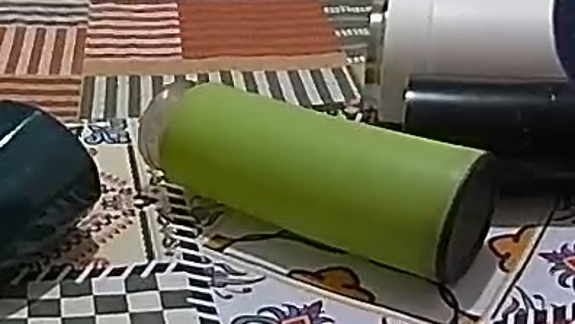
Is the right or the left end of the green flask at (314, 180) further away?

left

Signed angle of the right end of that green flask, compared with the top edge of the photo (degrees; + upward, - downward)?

-21

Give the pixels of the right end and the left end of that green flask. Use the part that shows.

(485, 239) and (146, 109)

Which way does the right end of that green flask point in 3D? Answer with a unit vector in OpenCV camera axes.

[0.81, 0.35, -0.47]

